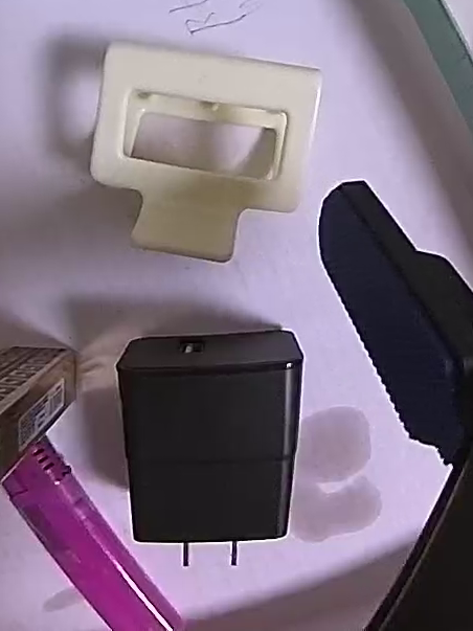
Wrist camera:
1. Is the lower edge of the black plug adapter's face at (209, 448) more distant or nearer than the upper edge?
more distant
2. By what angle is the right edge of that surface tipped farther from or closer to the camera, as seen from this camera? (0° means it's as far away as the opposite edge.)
0°
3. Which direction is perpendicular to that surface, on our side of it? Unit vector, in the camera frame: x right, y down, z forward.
[0.04, 0.24, -0.97]
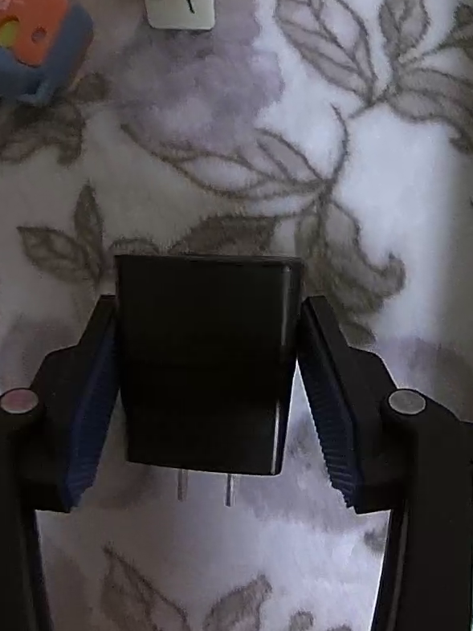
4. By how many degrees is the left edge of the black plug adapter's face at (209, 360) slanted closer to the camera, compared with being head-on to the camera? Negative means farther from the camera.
-7
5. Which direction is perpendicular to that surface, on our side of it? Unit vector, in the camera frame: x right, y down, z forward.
[-0.06, 0.30, -0.95]
